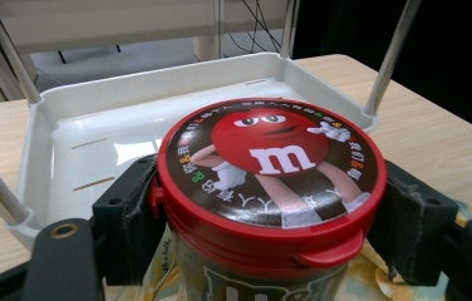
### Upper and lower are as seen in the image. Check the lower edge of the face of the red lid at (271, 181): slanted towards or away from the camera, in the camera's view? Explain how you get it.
Normal (right, down, forward): x=0.01, y=-0.79, z=-0.61
Result: Towards

